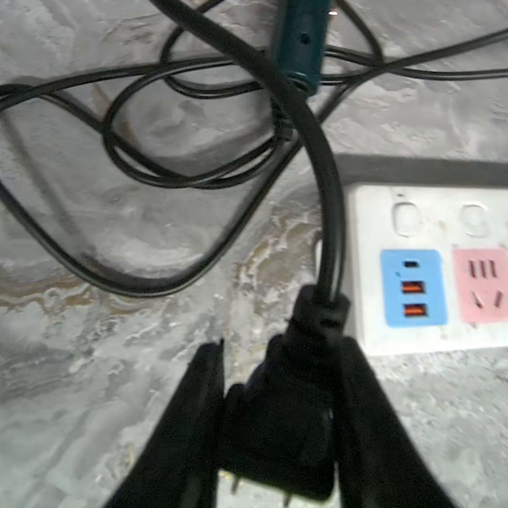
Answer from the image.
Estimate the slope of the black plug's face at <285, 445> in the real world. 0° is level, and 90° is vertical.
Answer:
17 degrees
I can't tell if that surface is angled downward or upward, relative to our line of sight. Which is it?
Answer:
Down
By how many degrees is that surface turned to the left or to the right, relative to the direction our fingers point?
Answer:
Left by 3 degrees
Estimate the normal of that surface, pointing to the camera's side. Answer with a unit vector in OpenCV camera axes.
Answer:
[-0.12, 0.10, -0.99]
